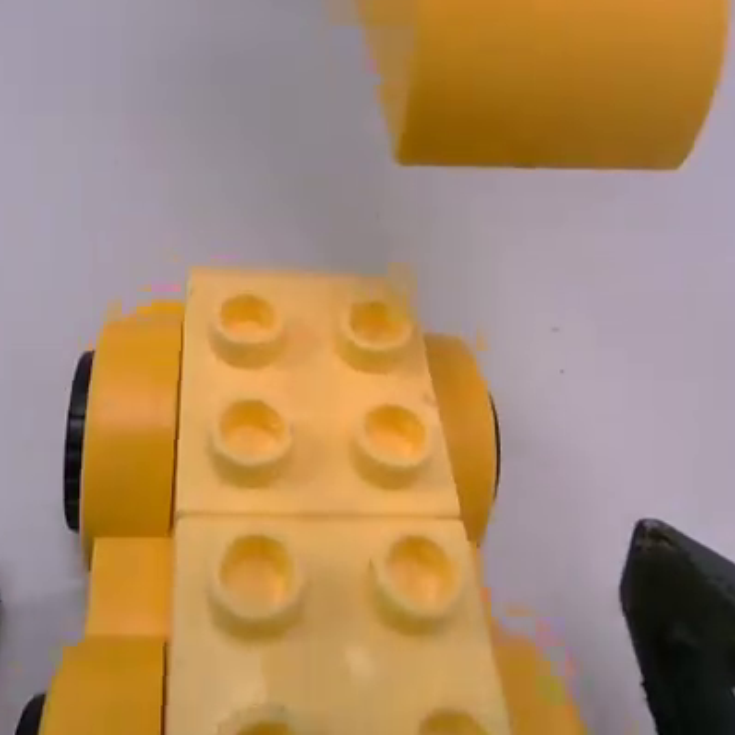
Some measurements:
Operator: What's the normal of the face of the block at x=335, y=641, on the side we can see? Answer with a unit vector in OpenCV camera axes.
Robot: [0.19, -0.61, -0.77]
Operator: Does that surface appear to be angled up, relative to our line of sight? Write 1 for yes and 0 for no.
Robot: 1
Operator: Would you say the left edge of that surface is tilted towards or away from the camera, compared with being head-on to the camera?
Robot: towards
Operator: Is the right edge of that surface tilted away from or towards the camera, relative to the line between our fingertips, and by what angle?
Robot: away by 8°
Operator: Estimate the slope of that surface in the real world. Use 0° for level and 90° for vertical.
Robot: 2°
